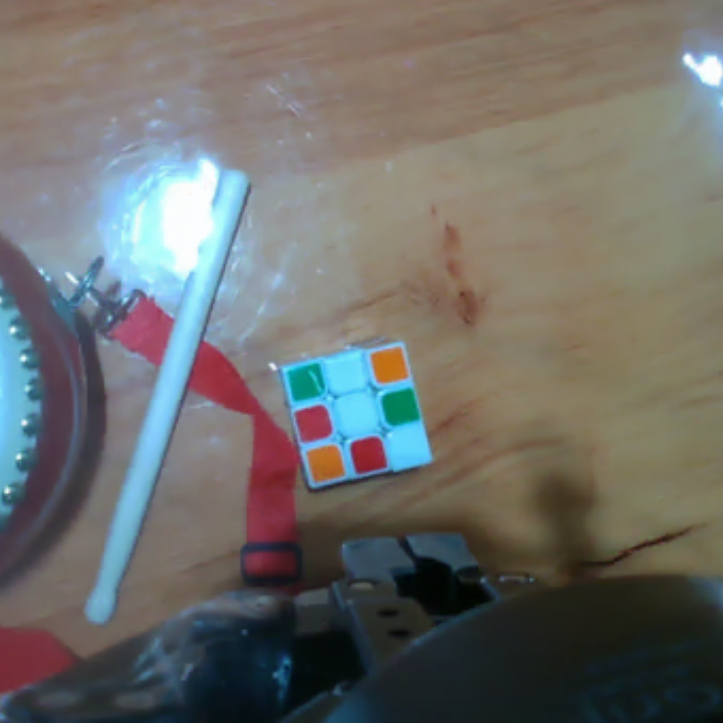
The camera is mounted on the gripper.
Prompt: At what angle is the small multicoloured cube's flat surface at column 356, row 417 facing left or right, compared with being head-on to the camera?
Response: 8 degrees right

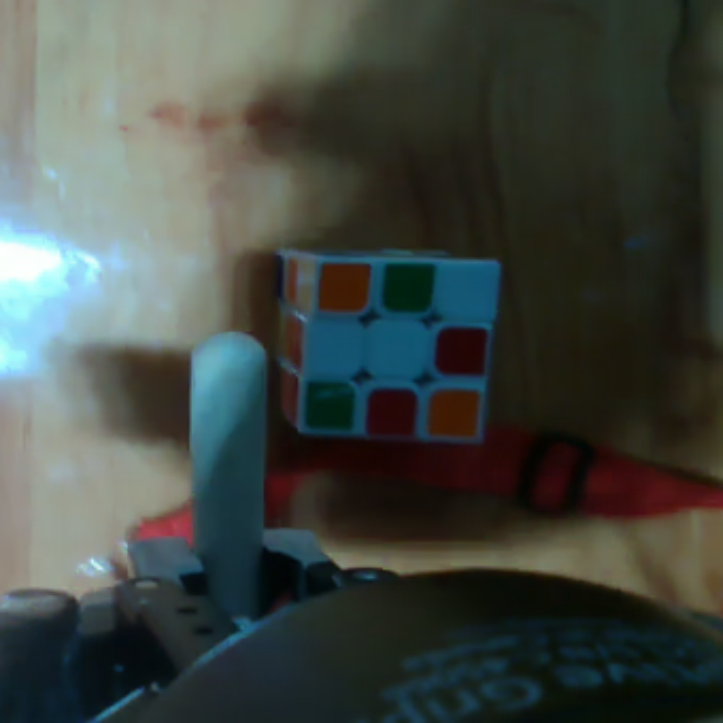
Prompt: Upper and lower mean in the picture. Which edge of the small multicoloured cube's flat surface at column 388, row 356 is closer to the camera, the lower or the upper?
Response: upper

